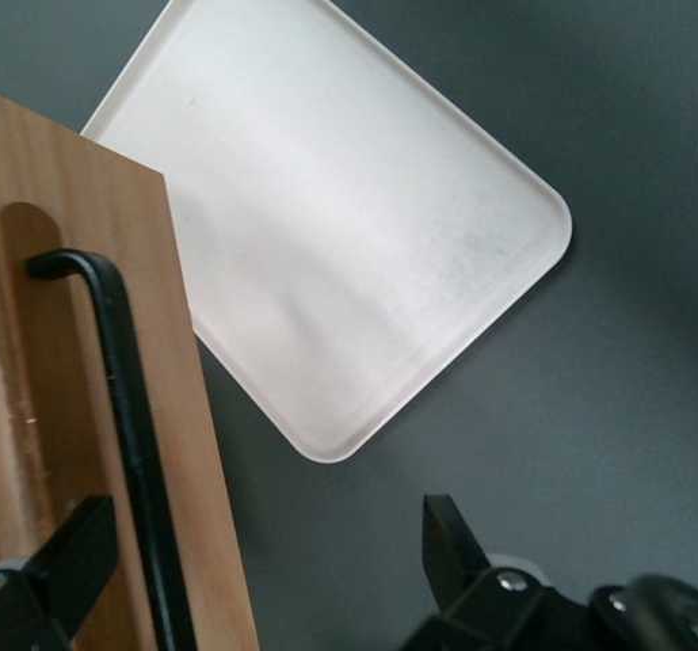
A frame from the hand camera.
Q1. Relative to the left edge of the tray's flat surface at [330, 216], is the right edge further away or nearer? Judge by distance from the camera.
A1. nearer

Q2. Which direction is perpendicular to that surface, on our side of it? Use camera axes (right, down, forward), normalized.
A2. [-0.26, 0.05, -0.96]

